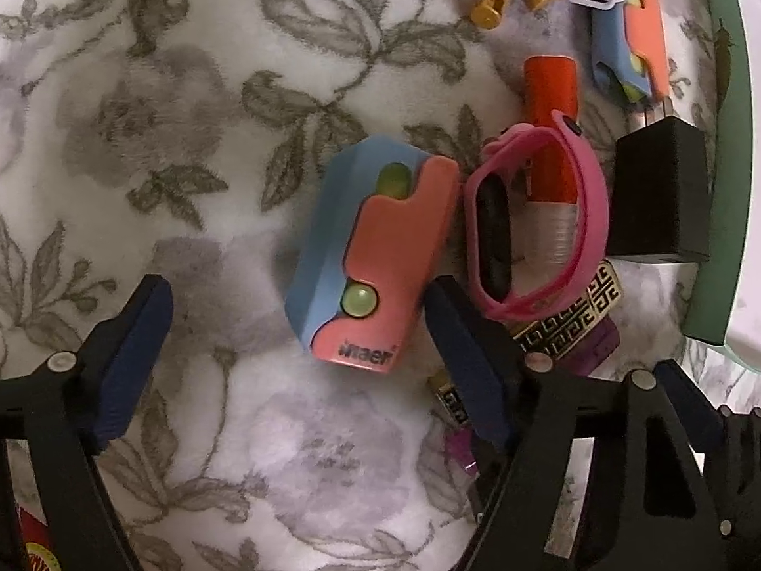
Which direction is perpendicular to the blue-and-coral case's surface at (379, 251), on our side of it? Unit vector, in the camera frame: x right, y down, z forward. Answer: [0.18, 0.16, -0.97]
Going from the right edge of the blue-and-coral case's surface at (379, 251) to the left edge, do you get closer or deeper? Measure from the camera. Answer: Closer.
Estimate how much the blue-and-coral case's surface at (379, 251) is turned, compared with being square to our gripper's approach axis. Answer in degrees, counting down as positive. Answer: -22
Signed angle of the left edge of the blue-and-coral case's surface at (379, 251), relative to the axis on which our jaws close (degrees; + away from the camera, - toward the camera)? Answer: 3
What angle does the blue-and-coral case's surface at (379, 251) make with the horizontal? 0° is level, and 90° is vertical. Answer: 3°.
